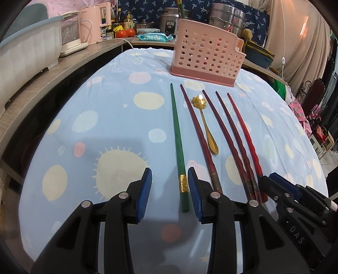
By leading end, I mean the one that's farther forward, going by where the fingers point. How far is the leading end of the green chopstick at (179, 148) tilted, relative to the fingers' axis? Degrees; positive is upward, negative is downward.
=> 36
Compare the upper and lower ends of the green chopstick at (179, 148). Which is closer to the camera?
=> The lower end
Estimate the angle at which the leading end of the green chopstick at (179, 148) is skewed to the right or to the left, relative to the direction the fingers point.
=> To the left by 3 degrees
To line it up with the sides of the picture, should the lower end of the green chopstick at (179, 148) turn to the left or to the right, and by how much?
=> Turn it to the left by 7 degrees
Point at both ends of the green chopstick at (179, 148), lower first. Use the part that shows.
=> (185, 212) and (171, 83)
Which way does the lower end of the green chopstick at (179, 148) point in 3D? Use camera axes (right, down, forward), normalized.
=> [0.05, 0.78, -0.62]
